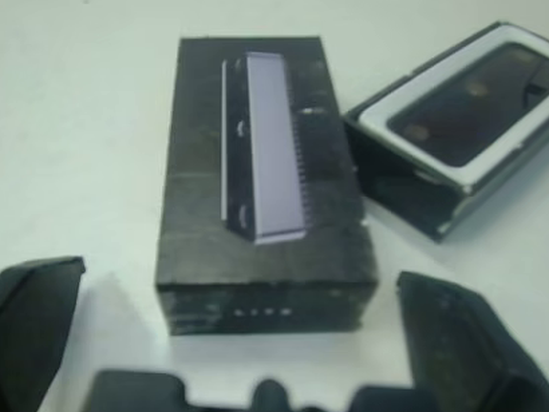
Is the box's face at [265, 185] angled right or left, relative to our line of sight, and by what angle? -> right by 4 degrees
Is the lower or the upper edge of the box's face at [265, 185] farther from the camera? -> upper
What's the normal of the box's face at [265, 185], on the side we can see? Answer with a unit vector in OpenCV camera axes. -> [0.07, -0.69, -0.72]
